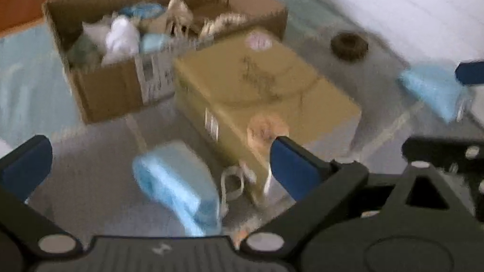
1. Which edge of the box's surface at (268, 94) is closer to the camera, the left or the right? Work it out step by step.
Normal (right, down, forward): [0.08, -0.61, -0.79]
Result: The left edge
